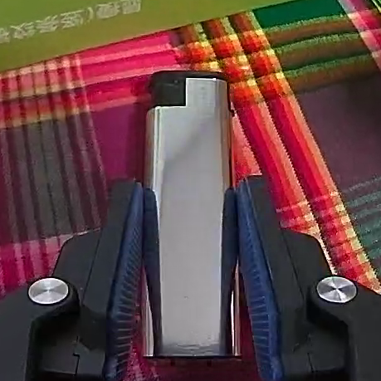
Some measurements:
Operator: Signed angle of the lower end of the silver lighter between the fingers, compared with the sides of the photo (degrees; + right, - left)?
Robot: 0
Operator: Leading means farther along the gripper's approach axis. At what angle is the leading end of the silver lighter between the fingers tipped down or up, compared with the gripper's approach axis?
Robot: 42 degrees up
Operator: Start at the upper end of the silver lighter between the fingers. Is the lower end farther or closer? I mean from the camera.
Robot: closer
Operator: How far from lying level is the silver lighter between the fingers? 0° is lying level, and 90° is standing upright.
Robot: 6 degrees
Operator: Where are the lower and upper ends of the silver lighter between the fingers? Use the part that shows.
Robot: (188, 358) and (189, 70)
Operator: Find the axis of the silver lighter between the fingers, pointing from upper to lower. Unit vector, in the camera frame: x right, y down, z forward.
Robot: (0.00, 0.95, -0.31)
